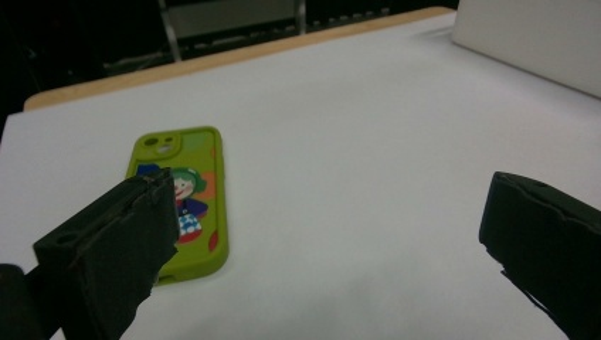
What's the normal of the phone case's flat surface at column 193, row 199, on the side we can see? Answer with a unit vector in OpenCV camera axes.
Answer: [0.01, -0.74, -0.67]
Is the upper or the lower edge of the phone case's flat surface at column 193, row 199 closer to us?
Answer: lower
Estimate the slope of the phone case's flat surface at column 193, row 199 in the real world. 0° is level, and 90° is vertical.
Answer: 1 degree
